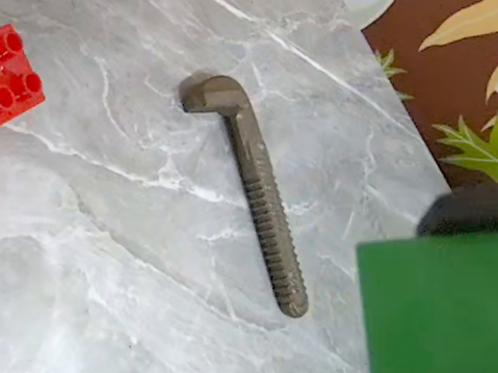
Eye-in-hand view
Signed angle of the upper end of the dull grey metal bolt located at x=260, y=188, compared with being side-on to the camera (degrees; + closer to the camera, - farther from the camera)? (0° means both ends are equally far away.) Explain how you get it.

Ends: upper x=225, y=71; lower x=298, y=316
Axis, lower to upper (right, down, forward): x=-0.25, y=-0.97, z=-0.03
Result: 2

